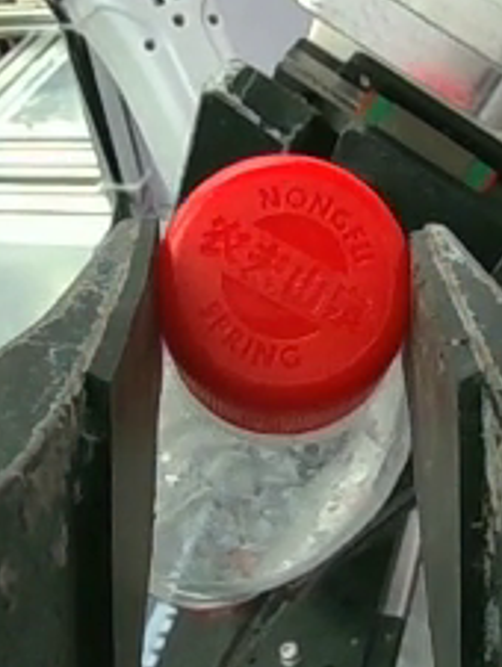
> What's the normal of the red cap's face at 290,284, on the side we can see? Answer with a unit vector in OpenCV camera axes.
x=0.03, y=-0.17, z=-0.98
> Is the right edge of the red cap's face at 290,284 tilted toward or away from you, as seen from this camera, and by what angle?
Away by 4 degrees
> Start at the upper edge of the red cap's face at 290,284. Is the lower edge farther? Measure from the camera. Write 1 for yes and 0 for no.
0
